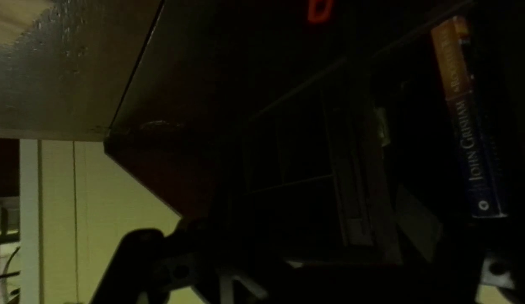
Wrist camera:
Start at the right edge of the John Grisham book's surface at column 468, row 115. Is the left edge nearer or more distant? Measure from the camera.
more distant
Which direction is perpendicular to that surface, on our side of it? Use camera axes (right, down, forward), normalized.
(-0.90, 0.07, -0.44)
